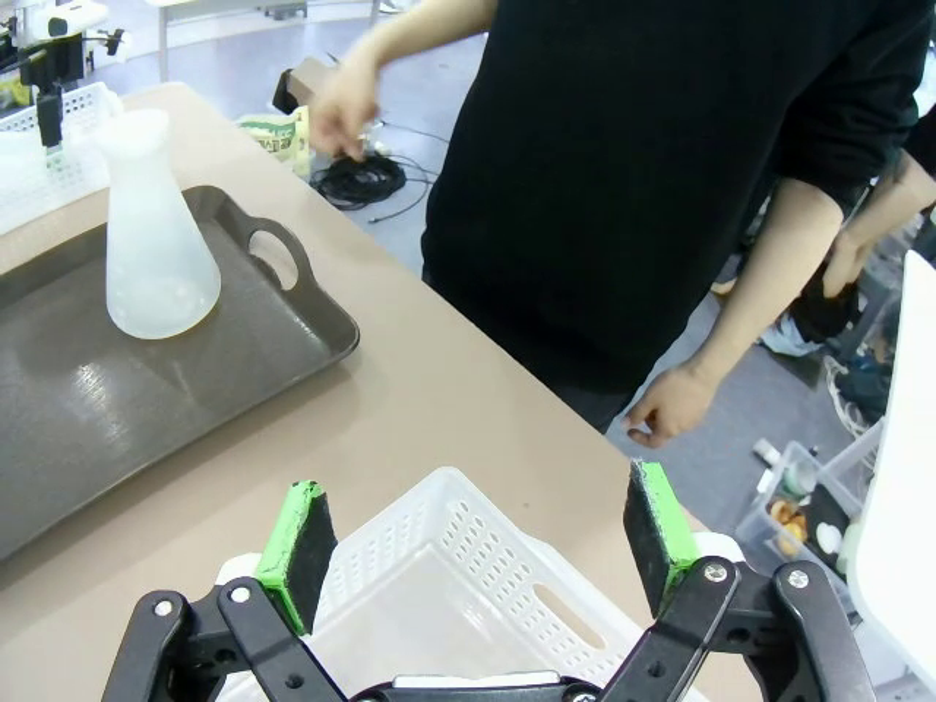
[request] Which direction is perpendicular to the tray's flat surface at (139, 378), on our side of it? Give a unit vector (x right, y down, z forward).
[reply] (0.19, -0.65, -0.74)
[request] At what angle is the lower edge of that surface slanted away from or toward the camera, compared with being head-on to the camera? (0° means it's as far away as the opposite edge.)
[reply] toward the camera by 40 deg
